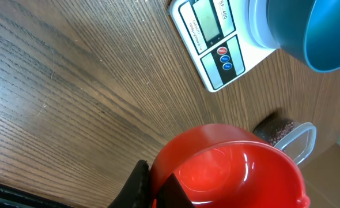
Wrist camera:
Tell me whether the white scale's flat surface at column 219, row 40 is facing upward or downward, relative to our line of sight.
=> Downward.
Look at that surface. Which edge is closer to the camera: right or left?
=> The left edge.
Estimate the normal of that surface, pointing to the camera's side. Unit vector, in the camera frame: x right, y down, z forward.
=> [0.35, 0.60, -0.72]
